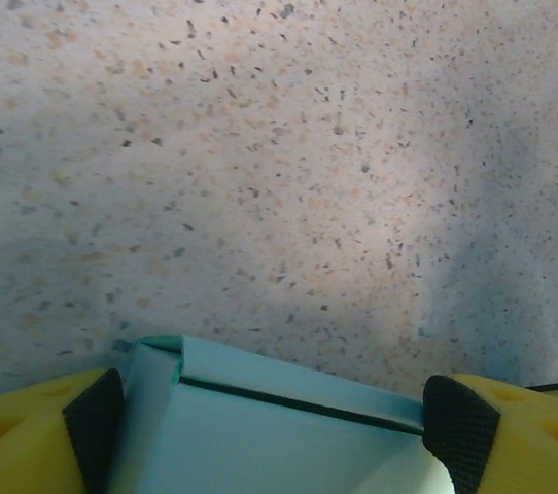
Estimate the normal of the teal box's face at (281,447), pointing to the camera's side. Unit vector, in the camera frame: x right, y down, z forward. [0.47, 0.04, -0.88]
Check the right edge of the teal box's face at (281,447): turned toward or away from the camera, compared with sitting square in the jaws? Away
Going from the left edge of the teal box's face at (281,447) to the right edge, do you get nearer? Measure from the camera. No
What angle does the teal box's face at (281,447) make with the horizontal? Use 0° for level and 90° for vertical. 7 degrees
